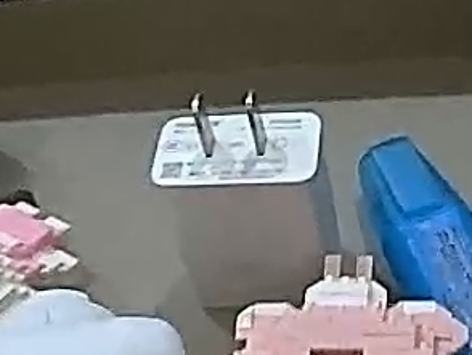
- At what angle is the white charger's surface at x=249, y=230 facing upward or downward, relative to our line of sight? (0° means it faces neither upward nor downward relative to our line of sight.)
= 49 degrees down
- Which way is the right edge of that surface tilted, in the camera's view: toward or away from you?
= toward
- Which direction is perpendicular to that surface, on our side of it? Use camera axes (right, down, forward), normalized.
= x=-0.16, y=0.71, z=-0.69
